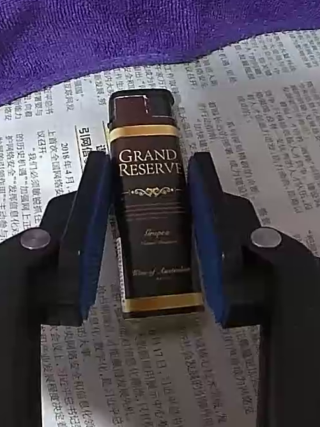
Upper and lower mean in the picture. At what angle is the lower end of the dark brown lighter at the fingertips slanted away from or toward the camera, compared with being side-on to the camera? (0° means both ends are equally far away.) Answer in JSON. {"direction": "toward", "degrees": 13}
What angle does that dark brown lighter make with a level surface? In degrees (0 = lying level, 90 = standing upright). 7°
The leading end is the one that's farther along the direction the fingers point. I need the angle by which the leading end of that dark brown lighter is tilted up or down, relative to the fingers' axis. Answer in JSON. {"direction": "up", "degrees": 42}
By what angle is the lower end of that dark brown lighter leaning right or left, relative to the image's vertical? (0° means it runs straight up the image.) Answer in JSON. {"direction": "right", "degrees": 6}
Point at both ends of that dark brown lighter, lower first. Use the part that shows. <164, 315> and <139, 89>
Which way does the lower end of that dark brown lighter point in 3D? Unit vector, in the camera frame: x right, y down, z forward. (0.11, 0.98, -0.18)
